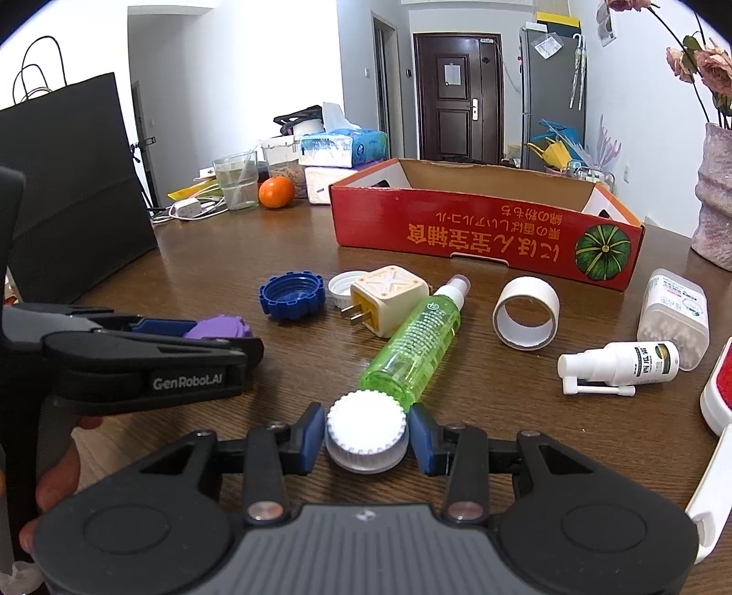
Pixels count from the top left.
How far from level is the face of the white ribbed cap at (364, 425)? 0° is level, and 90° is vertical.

4°.

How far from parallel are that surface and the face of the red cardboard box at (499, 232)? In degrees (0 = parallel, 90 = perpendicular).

88°.

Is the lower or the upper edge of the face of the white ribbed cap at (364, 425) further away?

The upper edge.

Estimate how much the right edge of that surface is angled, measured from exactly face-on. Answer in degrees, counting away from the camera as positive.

-2

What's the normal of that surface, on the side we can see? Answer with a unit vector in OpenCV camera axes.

(-0.02, -0.84, -0.54)

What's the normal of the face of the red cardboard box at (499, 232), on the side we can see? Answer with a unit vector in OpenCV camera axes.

(-0.39, 0.53, -0.75)

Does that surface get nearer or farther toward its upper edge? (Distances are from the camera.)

Nearer.

